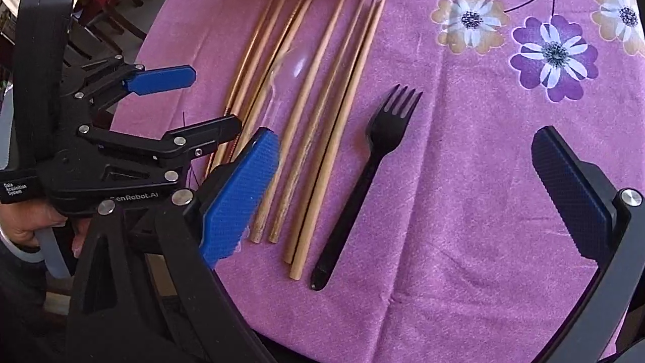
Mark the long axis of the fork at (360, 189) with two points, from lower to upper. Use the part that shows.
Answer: (314, 290) and (405, 85)
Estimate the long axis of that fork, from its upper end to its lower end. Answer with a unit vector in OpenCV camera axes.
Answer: (-0.40, 0.90, 0.18)
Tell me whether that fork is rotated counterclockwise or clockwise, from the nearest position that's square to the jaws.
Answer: clockwise
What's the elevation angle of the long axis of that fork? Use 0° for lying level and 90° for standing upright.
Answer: 5 degrees
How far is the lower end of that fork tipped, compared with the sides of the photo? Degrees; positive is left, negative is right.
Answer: 24
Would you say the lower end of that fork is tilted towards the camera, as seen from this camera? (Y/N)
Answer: N
